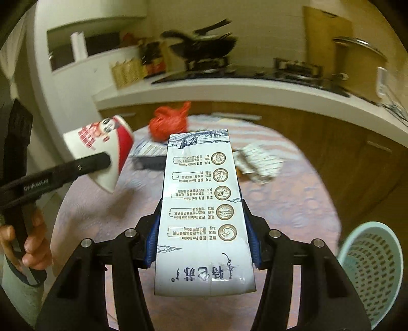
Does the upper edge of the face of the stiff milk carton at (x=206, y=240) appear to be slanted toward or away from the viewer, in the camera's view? away
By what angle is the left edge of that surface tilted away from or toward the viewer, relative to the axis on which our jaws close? 4° away
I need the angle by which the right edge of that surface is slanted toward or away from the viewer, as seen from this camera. 3° toward
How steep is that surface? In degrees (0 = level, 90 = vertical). 5°
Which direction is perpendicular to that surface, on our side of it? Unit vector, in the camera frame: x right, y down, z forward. [-0.07, -0.67, -0.74]
